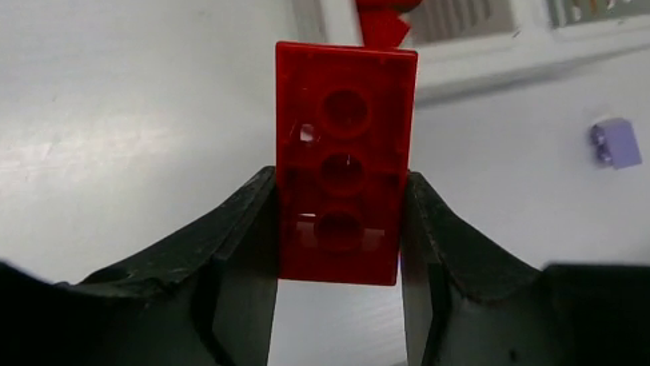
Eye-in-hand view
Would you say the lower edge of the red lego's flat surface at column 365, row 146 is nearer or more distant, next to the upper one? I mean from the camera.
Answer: More distant.
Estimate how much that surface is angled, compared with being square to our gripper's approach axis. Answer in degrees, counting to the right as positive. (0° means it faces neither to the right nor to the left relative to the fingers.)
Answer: 1
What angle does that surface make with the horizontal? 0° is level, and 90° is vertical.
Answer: 25°.
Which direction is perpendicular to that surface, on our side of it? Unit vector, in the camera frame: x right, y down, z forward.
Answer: [-0.07, 0.31, -0.95]
